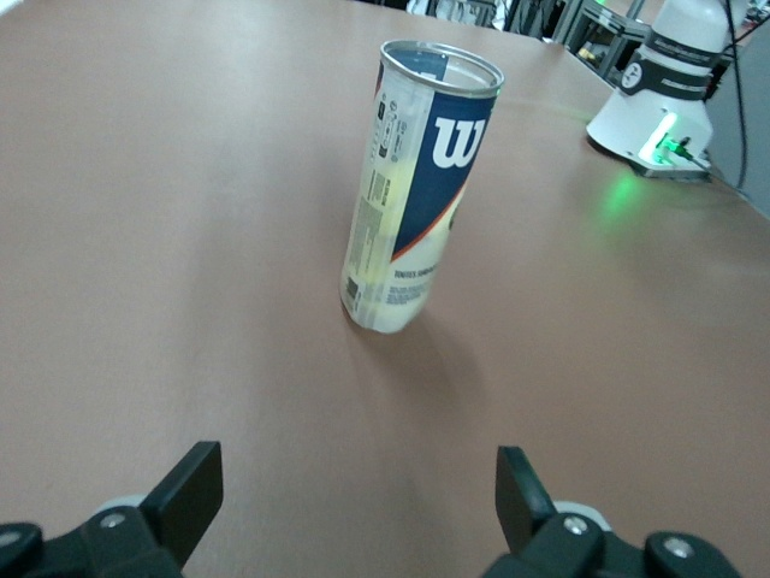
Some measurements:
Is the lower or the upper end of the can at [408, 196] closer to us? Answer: the upper end
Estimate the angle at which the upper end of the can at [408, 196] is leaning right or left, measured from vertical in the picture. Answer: 16° right
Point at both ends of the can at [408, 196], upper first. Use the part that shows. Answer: [452, 46] and [369, 328]
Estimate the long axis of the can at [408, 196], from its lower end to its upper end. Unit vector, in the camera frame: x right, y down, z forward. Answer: [0.23, -0.76, -0.61]
